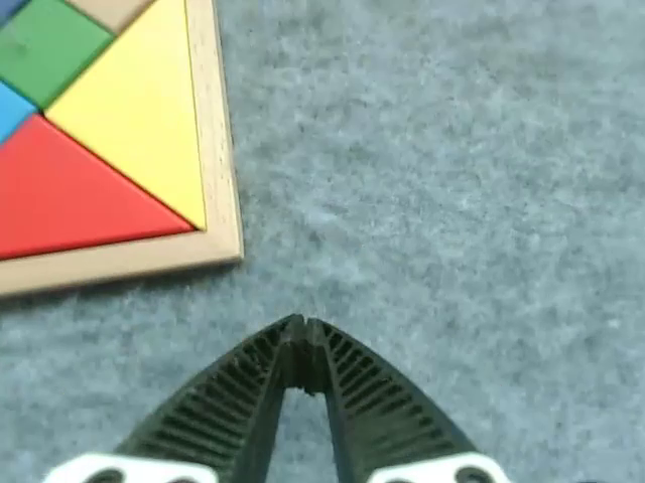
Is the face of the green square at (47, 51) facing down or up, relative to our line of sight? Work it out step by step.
Normal (right, down, forward): x=-0.05, y=-0.25, z=-0.97
Result: up
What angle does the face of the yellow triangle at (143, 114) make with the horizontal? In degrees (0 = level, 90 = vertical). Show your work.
Normal (right, down, forward): x=-0.02, y=-0.24, z=-0.97
Up: x=-0.04, y=-0.24, z=-0.97
Result: 1°
